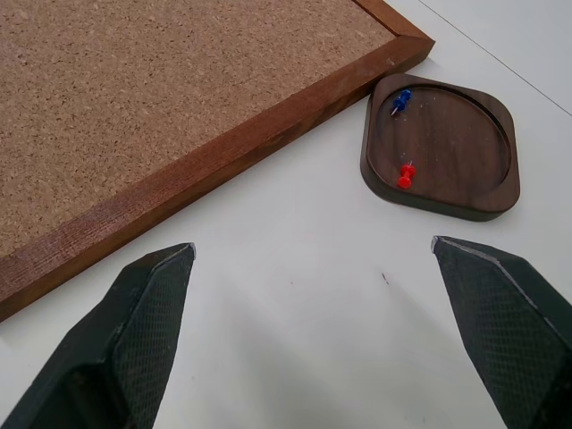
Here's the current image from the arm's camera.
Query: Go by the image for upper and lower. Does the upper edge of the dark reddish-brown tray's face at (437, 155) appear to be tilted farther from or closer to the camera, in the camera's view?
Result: farther
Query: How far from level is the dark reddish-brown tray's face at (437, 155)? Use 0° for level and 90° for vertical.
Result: 2°
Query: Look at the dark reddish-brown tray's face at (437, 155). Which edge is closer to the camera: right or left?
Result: left
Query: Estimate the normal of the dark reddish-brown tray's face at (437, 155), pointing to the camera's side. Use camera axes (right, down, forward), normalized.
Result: [0.10, -0.44, -0.89]
